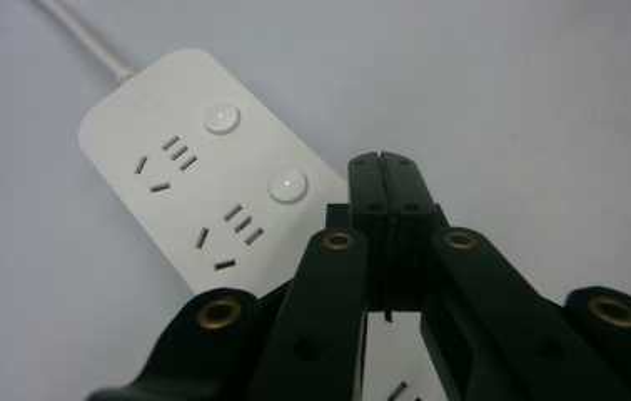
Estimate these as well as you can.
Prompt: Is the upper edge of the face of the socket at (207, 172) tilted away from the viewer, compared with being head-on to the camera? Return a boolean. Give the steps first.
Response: Normal (right, down, forward): (-0.12, -0.33, -0.94)
Result: true

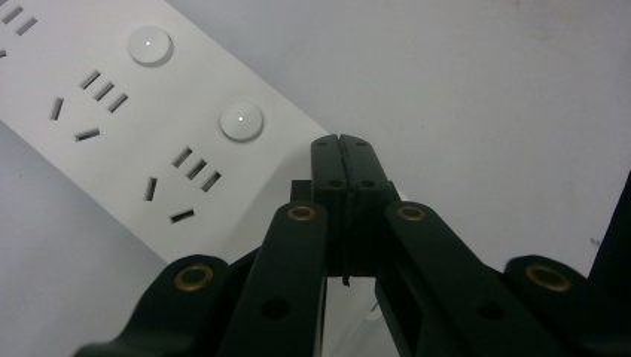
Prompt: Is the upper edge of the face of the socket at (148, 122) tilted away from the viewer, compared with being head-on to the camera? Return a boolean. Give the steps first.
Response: Normal (right, down, forward): (0.09, -0.17, -0.98)
Result: true

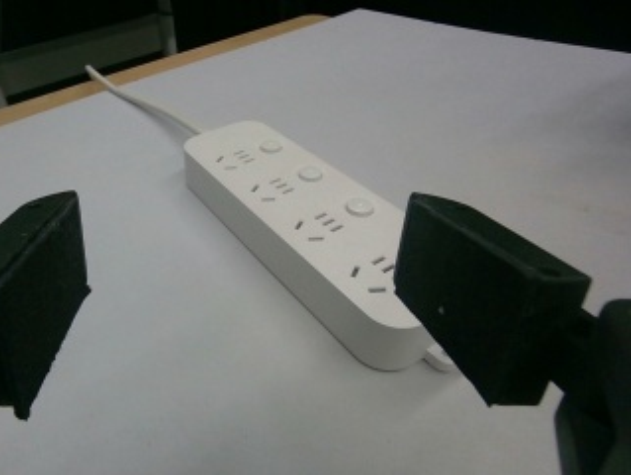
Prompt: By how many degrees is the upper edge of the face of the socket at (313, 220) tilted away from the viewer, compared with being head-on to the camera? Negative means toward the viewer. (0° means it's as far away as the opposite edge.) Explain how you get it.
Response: Normal (right, down, forward): (0.08, -0.75, -0.65)
Result: 51

